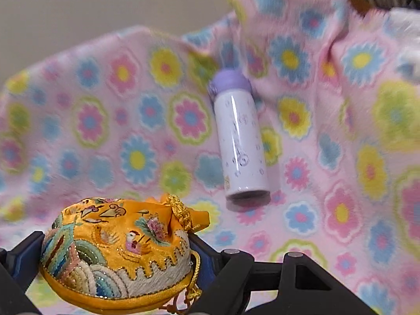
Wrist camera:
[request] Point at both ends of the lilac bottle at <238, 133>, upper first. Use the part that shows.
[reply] <226, 69> and <246, 198>
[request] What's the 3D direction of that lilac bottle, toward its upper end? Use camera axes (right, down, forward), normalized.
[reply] x=-0.09, y=-0.93, z=0.36
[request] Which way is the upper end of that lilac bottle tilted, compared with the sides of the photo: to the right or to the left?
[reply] Left
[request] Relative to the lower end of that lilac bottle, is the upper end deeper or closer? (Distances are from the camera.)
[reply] Deeper
